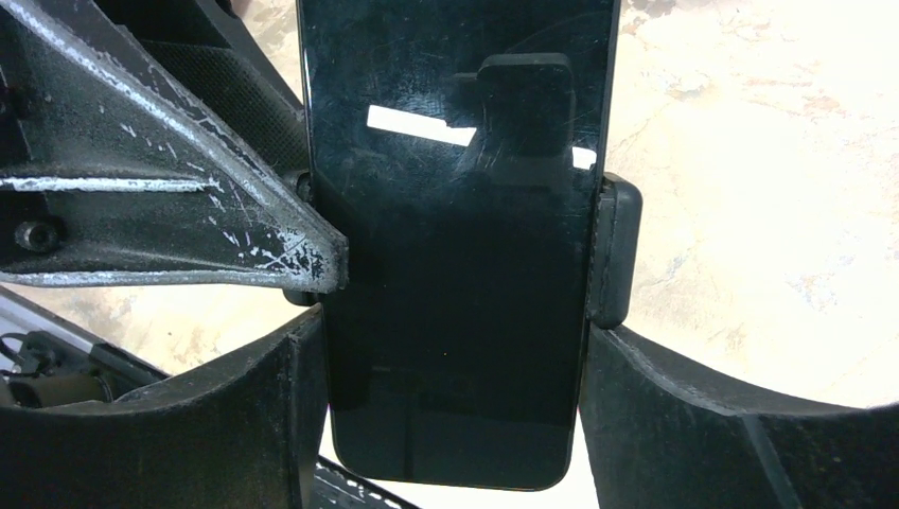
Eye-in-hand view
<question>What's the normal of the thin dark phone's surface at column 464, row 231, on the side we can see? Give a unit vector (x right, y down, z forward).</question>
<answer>(-0.08, 0.28, -0.96)</answer>
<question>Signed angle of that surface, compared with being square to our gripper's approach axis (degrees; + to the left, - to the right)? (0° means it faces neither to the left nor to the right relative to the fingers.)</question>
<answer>4</answer>
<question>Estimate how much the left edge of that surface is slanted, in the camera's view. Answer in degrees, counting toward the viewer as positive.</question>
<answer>-3</answer>
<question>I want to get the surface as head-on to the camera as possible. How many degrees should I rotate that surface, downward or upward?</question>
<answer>Turn it up by 14°.</answer>
